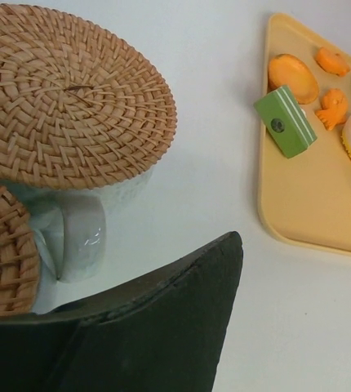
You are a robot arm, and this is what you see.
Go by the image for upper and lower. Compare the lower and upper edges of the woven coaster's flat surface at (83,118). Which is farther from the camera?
upper
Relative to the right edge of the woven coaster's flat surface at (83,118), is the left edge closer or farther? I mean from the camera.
closer
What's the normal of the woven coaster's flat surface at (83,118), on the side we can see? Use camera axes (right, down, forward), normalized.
x=0.30, y=-0.38, z=-0.87
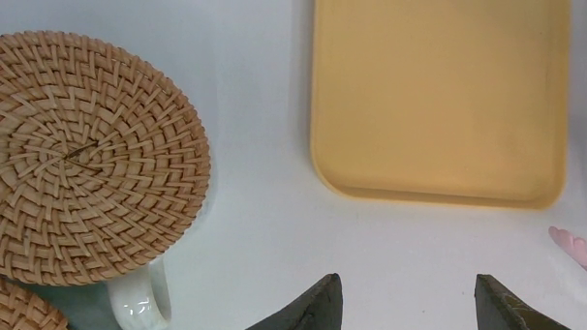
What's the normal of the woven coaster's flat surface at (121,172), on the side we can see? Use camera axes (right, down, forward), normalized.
x=0.15, y=-0.15, z=-0.98
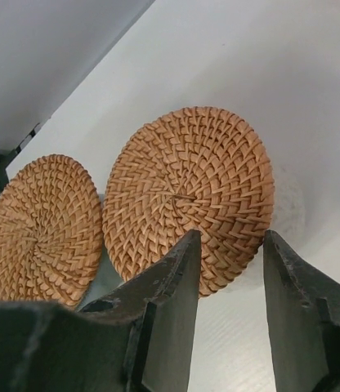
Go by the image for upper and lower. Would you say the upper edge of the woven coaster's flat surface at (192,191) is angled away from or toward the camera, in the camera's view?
away
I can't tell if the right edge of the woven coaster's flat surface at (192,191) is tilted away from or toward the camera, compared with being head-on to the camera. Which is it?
toward
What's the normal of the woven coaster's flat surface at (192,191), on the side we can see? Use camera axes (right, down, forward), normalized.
x=-0.58, y=-0.22, z=-0.78
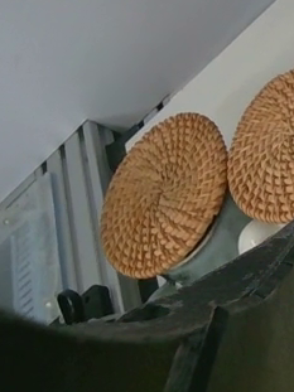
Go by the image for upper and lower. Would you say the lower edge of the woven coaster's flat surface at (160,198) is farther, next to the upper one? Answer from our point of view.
no
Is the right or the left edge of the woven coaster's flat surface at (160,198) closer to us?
right
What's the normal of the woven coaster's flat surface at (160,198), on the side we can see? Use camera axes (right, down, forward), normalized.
x=-0.77, y=-0.31, z=-0.55
